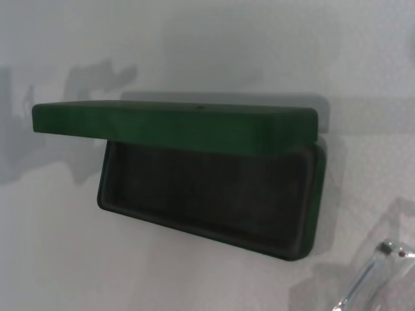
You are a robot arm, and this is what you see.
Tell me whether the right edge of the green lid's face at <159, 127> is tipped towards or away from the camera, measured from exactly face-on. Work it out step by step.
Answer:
Normal (right, down, forward): x=-0.55, y=-0.03, z=-0.84
Result: Towards.
